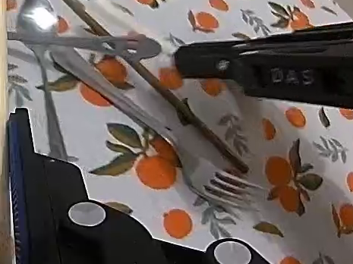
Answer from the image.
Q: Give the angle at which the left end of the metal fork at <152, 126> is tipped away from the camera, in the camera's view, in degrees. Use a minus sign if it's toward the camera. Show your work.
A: Ends: left <56, 44>; right <247, 208>
Axis, right to left (right, down, forward): (-0.76, -0.65, 0.03)
Result: 5
